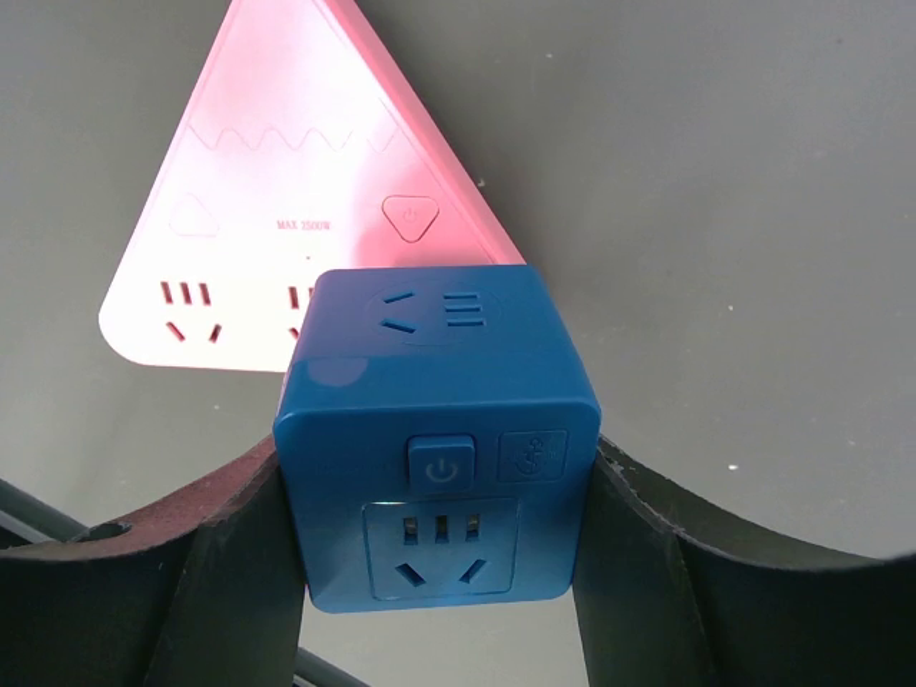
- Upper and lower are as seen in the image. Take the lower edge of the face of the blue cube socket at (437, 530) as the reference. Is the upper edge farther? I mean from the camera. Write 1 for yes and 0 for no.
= 0
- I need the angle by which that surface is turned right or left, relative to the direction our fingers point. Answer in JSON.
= {"direction": "right", "degrees": 4}
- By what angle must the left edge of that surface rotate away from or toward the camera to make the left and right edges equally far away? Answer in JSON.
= {"turn": "away", "degrees": 4}
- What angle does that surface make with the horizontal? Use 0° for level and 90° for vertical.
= 13°
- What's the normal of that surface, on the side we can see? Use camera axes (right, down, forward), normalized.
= x=0.07, y=0.49, z=-0.87
